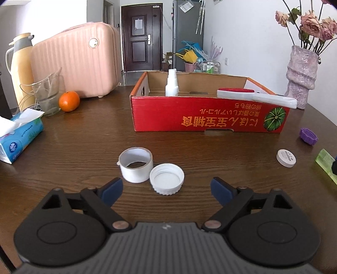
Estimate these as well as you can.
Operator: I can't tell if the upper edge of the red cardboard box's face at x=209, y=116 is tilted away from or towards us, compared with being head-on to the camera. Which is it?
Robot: towards
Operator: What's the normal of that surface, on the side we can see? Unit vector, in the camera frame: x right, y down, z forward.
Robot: x=0.02, y=0.62, z=-0.79
